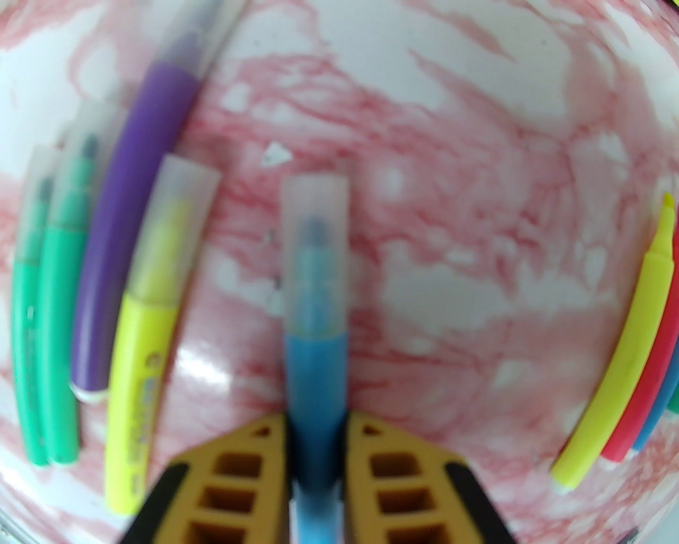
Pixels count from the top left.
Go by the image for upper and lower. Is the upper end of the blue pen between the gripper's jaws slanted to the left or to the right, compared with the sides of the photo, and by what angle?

0 degrees

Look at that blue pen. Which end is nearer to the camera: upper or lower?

Upper

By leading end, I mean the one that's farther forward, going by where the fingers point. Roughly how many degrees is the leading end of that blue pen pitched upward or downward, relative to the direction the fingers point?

68 degrees up

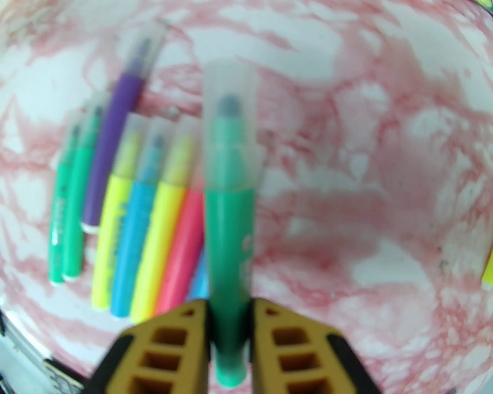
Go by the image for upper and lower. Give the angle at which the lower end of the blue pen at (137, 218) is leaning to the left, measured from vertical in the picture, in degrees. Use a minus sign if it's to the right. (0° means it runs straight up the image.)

13

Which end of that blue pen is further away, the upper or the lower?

Lower

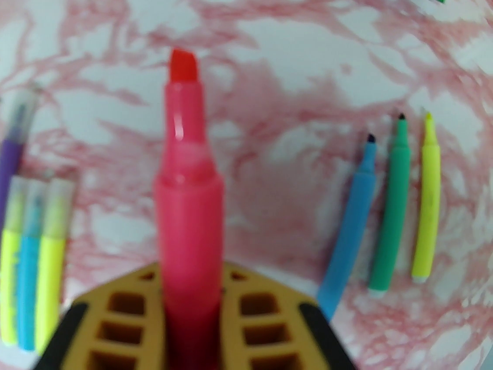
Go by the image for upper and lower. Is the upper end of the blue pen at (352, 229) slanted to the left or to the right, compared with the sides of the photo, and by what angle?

16 degrees right

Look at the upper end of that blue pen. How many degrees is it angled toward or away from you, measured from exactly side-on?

2 degrees away

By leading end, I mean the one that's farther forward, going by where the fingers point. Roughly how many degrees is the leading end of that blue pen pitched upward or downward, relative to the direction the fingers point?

51 degrees up

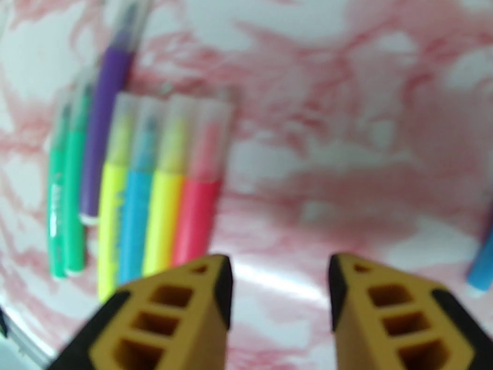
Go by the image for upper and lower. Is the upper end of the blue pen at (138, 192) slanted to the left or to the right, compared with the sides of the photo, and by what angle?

8 degrees right

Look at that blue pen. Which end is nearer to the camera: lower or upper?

Upper

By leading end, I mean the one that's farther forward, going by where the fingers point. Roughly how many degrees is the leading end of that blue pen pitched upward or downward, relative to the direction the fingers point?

60 degrees up

